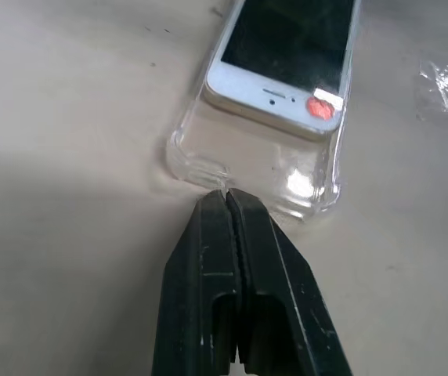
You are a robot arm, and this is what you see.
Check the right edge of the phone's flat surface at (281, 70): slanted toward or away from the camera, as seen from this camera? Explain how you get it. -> Normal (right, down, forward): [0.20, -0.40, -0.90]
Result: away
